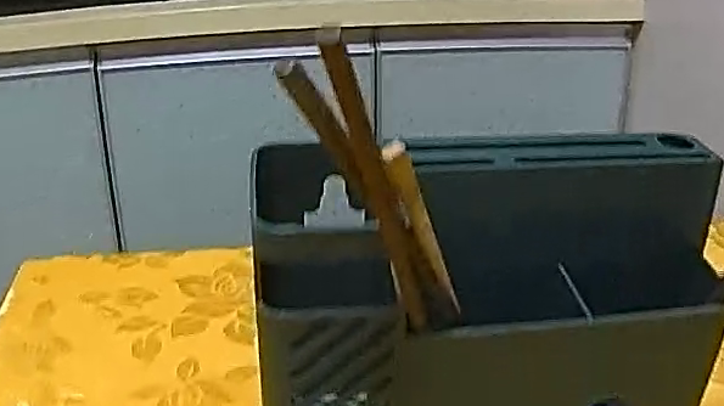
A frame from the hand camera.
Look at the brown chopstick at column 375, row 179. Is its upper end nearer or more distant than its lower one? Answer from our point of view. Nearer
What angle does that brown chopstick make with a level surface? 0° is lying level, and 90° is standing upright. 64 deg
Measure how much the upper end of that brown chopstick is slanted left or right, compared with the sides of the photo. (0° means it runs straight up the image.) 18 deg left
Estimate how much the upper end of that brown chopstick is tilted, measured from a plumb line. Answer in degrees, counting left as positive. 14
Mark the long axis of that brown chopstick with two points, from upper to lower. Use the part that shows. column 325, row 28 and column 422, row 330
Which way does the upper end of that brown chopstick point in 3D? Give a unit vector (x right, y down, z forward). (-0.22, -0.64, -0.73)
